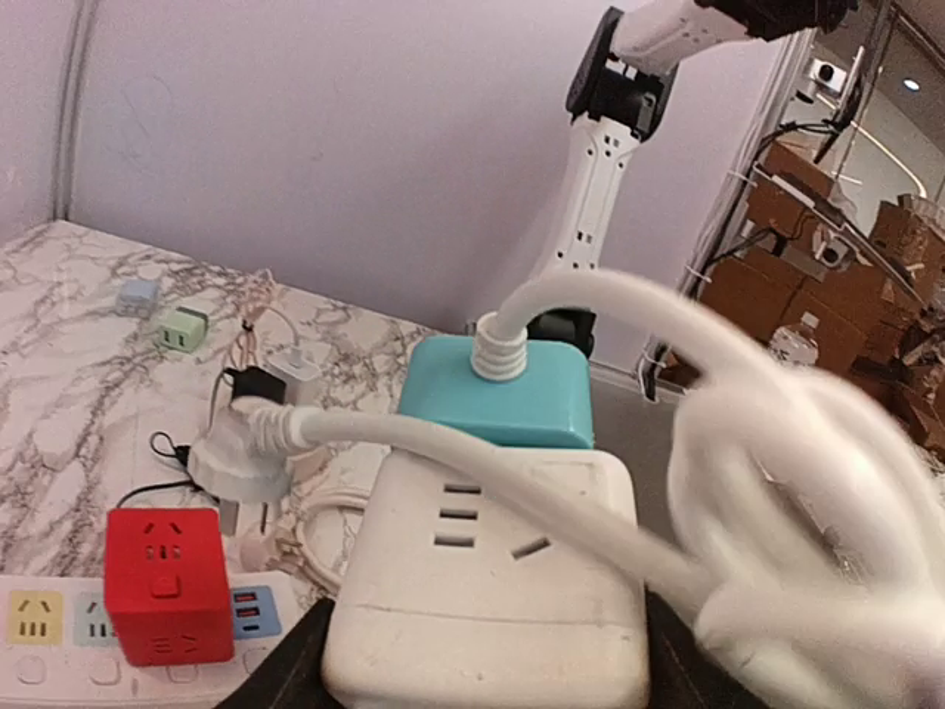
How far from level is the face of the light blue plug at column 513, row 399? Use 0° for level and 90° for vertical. 24°
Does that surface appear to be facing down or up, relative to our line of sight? up
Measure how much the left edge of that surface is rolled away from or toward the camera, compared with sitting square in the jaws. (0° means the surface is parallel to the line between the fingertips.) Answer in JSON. {"direction": "none", "degrees": 0}
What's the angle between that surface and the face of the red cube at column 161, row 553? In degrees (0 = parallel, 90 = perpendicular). 25°
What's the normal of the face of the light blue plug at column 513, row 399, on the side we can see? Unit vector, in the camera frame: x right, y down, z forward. x=-0.03, y=-0.74, z=-0.67
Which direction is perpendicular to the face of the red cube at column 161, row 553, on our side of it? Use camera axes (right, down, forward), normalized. x=0.33, y=-0.83, z=-0.44
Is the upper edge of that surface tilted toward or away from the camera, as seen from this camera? away
